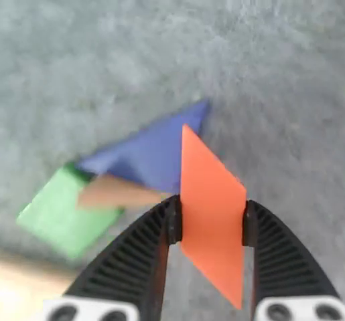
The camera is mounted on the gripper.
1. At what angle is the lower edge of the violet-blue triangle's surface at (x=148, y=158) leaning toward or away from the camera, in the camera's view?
Away by 9 degrees.
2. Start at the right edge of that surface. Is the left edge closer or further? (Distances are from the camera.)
Further.
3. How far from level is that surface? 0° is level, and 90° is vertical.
6 degrees.
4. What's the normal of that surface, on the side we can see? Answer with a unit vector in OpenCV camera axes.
[-0.11, 0.16, -0.98]
